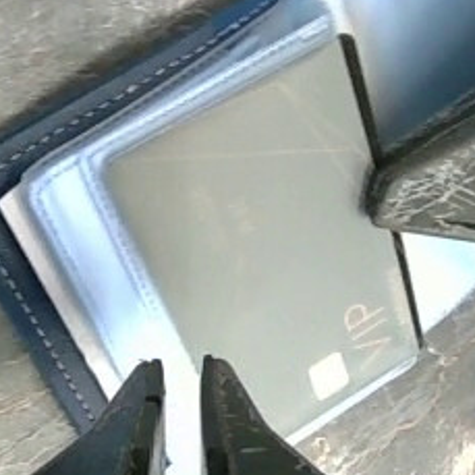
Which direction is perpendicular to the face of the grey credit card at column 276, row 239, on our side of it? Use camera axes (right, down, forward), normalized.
x=0.53, y=0.31, z=-0.79
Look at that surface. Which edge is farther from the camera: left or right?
The right edge.
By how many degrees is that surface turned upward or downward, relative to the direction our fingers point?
Upward by 26 deg.
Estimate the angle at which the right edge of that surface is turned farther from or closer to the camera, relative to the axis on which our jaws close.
Farther from the camera by 29 deg.
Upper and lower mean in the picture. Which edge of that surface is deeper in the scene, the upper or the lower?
The lower edge.
